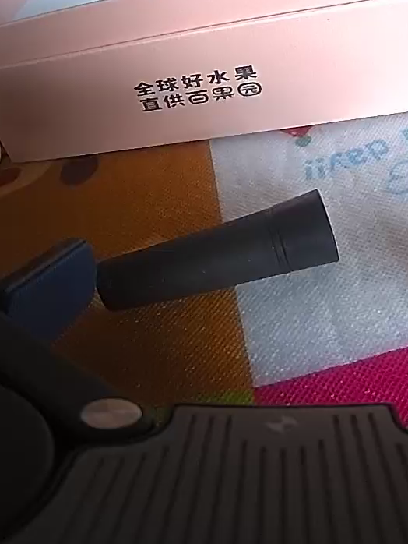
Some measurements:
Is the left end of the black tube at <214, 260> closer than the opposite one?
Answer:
no
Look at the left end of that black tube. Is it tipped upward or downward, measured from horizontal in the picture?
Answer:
down
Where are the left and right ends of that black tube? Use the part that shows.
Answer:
<97, 292> and <330, 225>
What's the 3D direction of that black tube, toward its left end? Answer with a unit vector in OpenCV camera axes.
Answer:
[-0.89, 0.26, 0.37]
